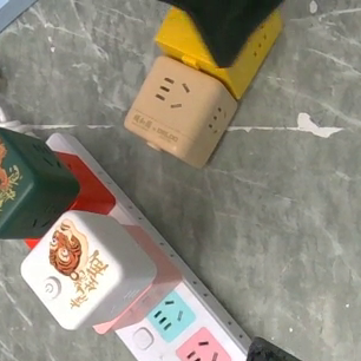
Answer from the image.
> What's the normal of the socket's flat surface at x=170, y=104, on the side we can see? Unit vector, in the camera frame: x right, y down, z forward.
[-0.39, -0.14, -0.91]
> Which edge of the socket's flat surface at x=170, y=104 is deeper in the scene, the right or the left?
left
